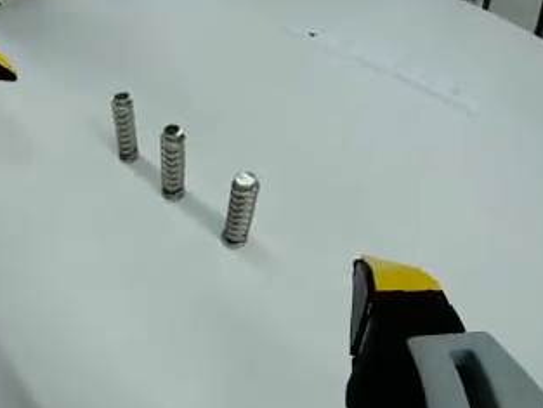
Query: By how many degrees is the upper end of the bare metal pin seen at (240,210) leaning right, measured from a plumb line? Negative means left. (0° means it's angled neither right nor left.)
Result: 0
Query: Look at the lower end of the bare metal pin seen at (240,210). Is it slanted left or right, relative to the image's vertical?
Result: Left
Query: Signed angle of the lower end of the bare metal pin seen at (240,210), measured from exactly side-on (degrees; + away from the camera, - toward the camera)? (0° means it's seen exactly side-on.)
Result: 51
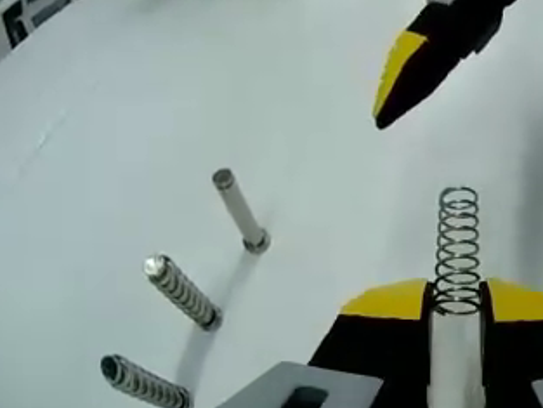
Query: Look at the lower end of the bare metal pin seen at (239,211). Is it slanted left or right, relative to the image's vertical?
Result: Right
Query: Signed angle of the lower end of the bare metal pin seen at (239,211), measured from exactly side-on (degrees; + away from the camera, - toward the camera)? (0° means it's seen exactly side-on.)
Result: 49
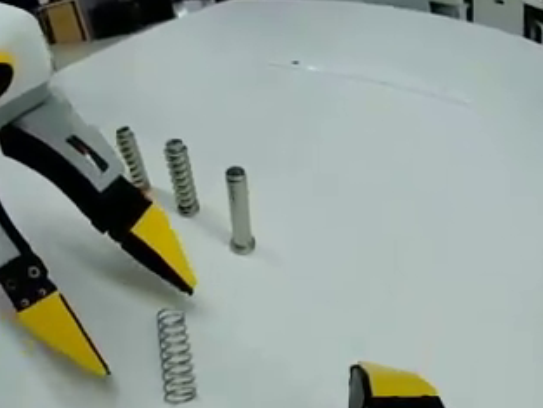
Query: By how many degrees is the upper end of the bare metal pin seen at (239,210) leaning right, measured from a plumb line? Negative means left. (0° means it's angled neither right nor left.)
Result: 0
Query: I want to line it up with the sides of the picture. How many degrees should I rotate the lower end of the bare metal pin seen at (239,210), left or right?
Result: Turn it 5 deg left
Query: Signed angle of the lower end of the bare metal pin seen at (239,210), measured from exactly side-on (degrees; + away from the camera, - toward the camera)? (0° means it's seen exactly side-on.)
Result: 42
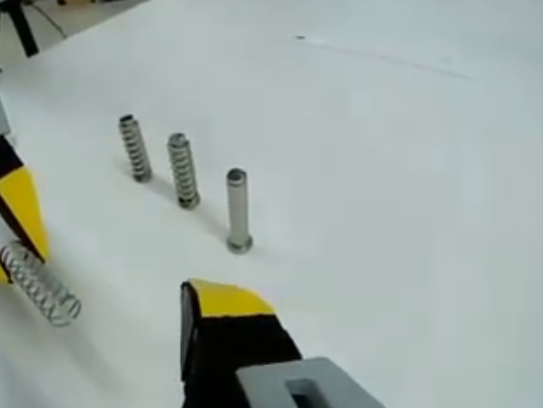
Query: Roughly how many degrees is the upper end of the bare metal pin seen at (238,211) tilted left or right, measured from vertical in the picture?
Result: 3 deg left
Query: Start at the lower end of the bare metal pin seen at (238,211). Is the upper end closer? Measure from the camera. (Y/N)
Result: Y
